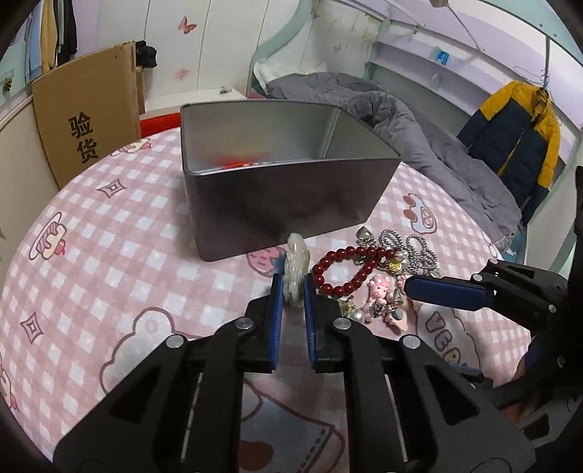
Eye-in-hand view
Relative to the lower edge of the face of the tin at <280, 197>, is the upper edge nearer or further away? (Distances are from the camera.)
nearer
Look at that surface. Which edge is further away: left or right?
right
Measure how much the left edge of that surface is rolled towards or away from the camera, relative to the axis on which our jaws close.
towards by 24°
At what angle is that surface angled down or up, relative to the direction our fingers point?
down by 38°
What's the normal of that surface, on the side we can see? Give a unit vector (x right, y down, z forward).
(0.41, 0.76, -0.50)
